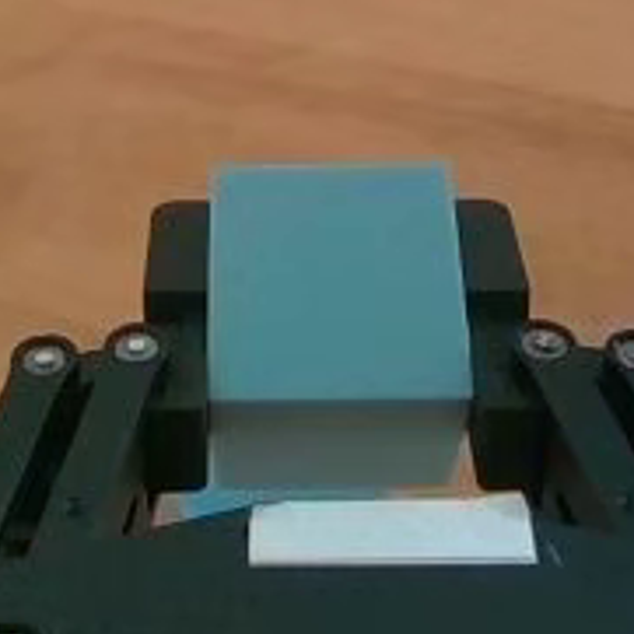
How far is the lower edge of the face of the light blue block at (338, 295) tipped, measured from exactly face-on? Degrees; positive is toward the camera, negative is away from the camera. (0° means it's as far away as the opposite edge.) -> 30
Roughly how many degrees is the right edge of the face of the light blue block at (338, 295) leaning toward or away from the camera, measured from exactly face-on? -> 1° away from the camera.
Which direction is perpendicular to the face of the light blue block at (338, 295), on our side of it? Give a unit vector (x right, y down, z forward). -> x=0.00, y=-0.49, z=-0.87
